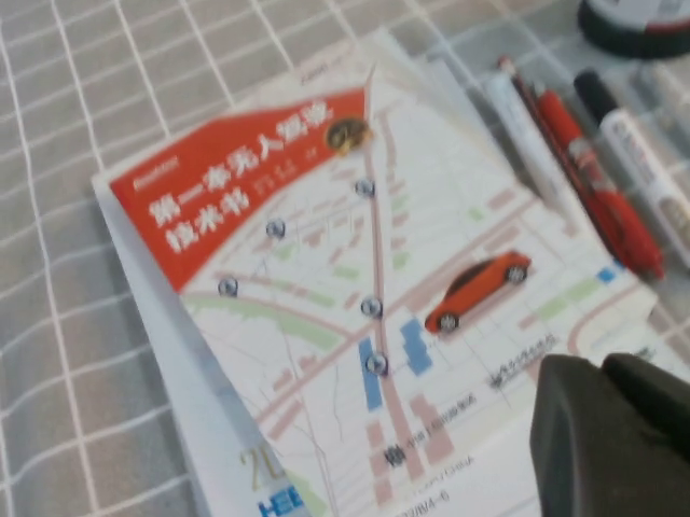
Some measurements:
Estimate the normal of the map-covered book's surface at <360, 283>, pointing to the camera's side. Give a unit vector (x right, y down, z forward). (-0.20, -0.49, -0.85)
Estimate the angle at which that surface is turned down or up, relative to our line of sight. up by 27 deg
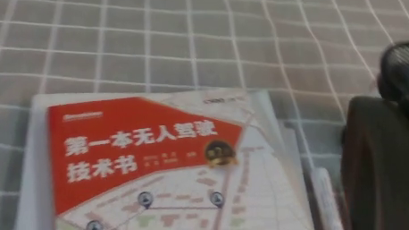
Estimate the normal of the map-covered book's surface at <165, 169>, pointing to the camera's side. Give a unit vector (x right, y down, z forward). (0.16, -0.64, -0.75)
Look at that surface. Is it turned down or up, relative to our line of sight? up
